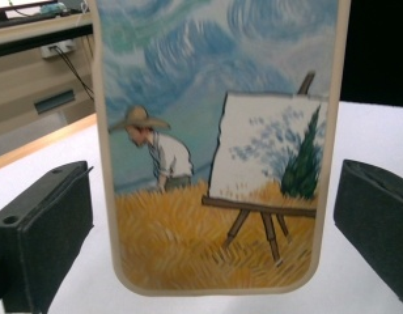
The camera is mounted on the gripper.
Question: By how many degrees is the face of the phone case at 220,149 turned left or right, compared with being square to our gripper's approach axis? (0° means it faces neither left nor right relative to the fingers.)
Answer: Left by 1 degree.

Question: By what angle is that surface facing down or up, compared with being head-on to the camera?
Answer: Down by 15 degrees.

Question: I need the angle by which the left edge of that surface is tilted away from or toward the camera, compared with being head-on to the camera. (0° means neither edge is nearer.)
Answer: Toward the camera by 6 degrees.

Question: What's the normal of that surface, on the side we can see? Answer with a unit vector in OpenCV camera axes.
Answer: [0.04, 0.28, -0.96]

